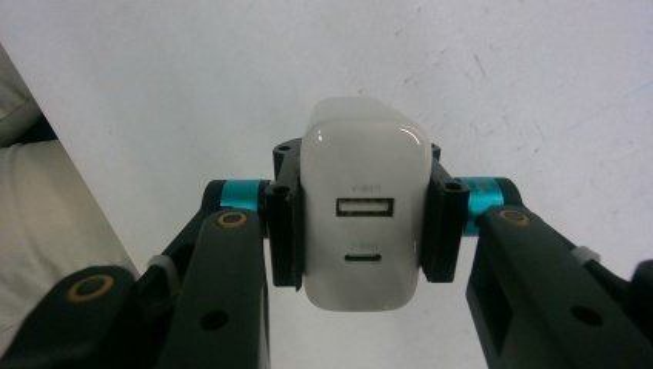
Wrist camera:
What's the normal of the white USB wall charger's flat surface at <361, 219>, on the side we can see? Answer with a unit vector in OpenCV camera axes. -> (0.01, 0.35, -0.94)
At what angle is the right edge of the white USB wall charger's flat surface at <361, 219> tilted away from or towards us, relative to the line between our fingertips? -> 0°
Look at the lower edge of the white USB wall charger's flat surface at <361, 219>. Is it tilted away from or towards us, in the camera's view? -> Away
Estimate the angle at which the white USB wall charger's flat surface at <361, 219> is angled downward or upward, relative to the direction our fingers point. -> 2° down
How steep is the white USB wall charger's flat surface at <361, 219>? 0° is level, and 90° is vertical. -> 18°
